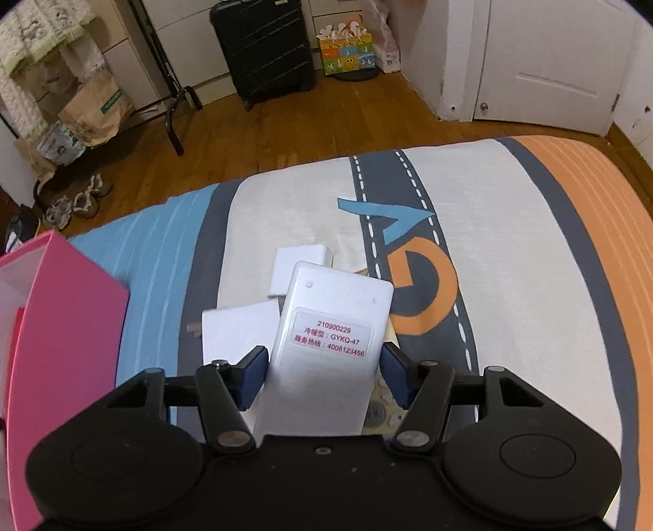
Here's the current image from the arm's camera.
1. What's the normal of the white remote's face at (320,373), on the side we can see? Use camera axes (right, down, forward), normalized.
[-0.03, -0.24, -0.97]
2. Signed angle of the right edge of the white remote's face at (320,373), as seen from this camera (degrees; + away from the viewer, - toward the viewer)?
-3
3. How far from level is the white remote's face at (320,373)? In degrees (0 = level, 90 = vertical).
21°
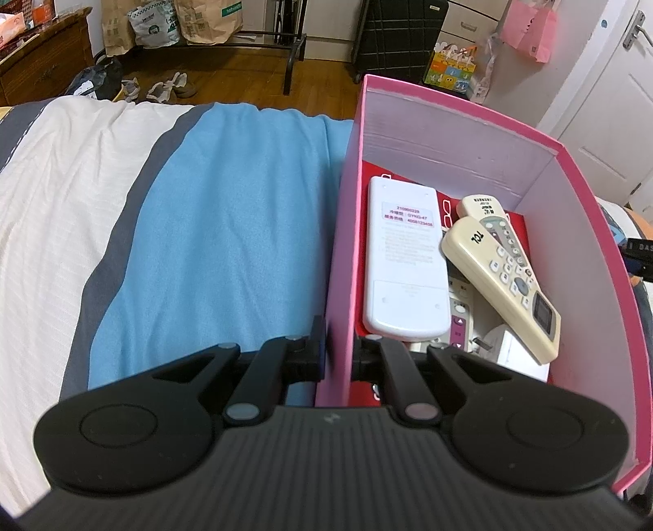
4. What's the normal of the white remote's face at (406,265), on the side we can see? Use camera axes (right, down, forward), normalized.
[0.12, -0.47, -0.88]
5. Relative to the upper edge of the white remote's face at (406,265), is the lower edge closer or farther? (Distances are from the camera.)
Closer
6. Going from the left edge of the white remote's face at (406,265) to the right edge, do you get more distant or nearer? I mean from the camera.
More distant
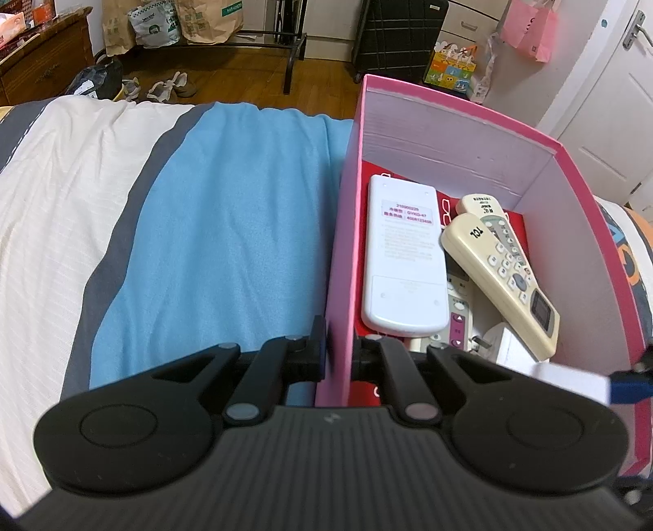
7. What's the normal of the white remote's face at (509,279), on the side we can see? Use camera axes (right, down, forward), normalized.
[0.34, -0.55, -0.76]
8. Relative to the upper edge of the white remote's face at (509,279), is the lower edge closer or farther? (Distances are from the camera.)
Closer
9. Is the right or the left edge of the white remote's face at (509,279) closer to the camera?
Left
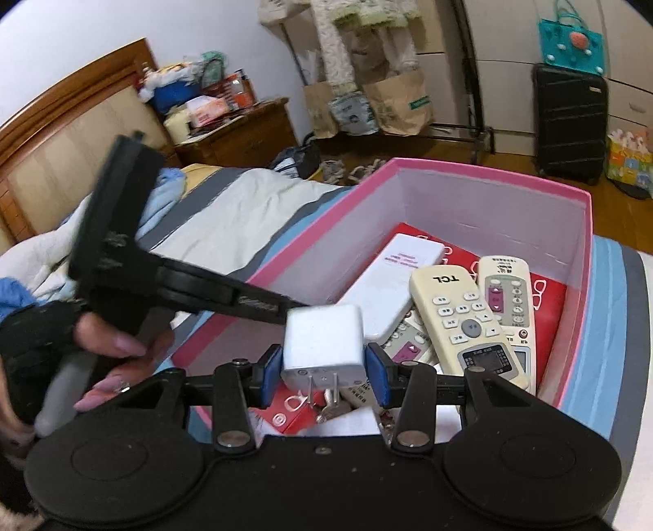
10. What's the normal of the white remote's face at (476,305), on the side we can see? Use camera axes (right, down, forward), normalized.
[-0.05, -0.75, -0.66]
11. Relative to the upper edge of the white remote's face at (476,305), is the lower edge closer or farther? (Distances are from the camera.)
Closer
